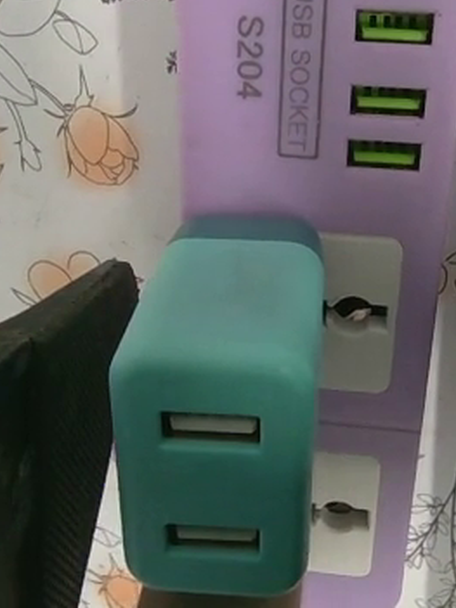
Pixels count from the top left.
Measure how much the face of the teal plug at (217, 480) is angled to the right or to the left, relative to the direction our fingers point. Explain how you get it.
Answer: Normal (right, down, forward): [-0.15, 0.47, -0.87]
Fingers: [0.07, -0.86, 0.51]
Result: To the left by 3 deg.
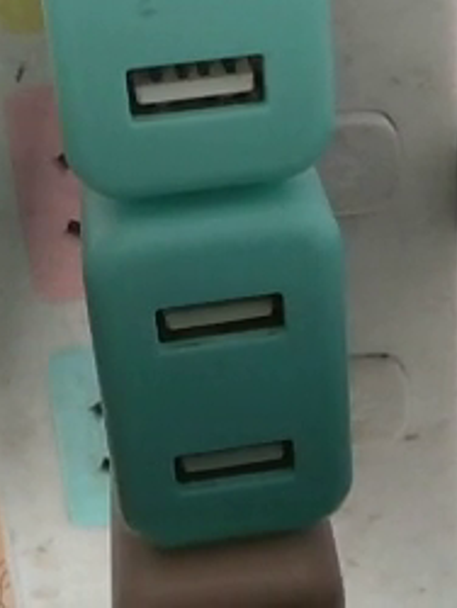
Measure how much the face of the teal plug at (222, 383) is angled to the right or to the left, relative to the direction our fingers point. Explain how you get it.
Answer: Normal (right, down, forward): [0.13, 0.57, -0.81]
Fingers: [0.00, -0.92, 0.40]
Result: To the right by 8 deg.
